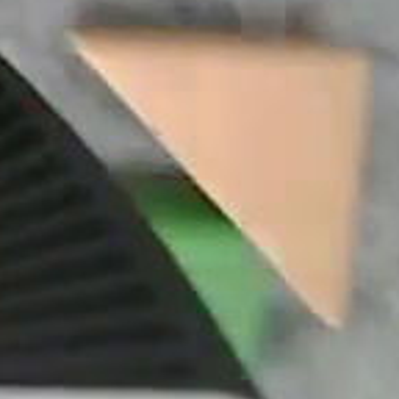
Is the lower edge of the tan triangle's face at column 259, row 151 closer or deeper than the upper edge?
deeper
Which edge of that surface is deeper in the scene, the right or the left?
right
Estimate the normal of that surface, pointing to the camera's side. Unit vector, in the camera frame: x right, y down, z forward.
x=0.34, y=0.58, z=-0.74
